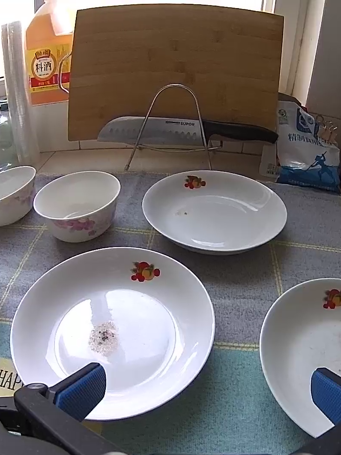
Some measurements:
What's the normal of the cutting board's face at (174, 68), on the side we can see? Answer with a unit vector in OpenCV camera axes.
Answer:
(-0.03, 0.31, -0.95)
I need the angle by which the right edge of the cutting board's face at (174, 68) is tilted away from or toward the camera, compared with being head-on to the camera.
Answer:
1° toward
